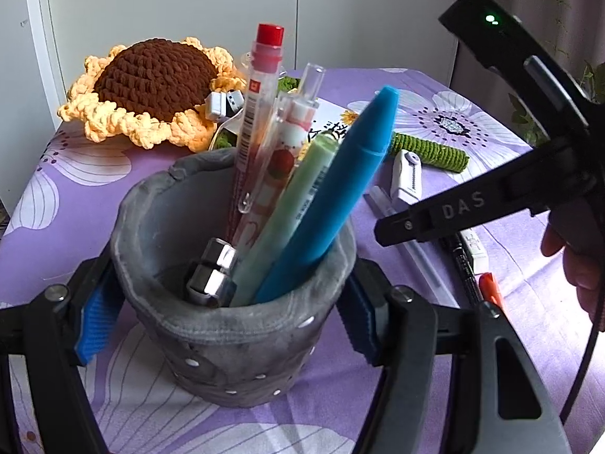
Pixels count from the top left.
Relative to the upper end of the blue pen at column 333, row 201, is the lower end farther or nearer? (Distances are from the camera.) Farther
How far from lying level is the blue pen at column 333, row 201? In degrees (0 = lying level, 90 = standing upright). 68°
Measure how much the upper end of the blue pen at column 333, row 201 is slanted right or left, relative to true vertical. 17° right
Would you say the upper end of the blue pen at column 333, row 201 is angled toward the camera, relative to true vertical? No
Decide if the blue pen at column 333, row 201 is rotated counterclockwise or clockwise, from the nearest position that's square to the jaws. Clockwise
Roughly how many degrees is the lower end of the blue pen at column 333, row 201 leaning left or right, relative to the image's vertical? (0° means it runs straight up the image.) 31° left
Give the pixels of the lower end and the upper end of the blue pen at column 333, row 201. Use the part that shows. column 263, row 308 and column 393, row 88
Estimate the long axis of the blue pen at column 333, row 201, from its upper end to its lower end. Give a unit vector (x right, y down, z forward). x=-0.43, y=0.74, z=0.52
